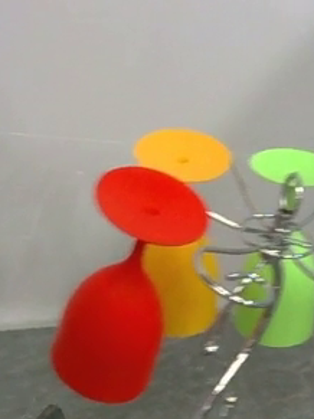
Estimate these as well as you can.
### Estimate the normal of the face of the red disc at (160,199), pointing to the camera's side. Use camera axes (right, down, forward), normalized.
x=0.20, y=-0.74, z=-0.64

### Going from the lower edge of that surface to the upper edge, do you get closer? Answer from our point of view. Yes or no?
no

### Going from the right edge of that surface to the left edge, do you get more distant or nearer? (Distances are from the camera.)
nearer

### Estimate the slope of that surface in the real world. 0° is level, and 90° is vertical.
12 degrees

